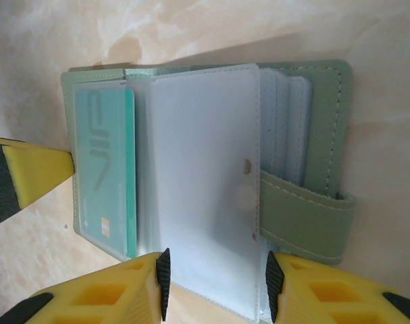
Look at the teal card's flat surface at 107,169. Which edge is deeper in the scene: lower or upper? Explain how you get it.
Normal (right, down, forward): x=-0.60, y=0.12, z=-0.79
Result: Lower
